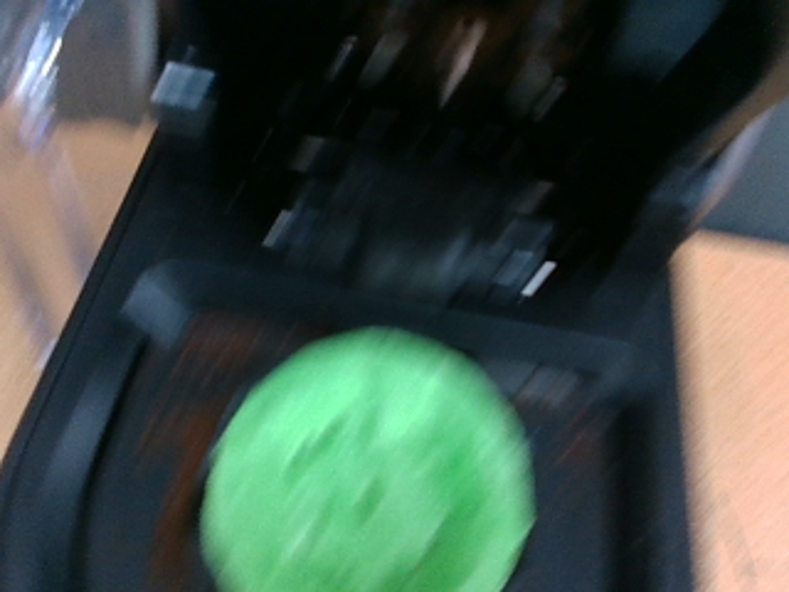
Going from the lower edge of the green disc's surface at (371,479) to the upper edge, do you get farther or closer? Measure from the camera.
Farther.
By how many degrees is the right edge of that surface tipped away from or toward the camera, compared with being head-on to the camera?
Away by 7°.
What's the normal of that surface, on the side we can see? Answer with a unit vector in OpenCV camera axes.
x=0.15, y=-0.52, z=-0.84
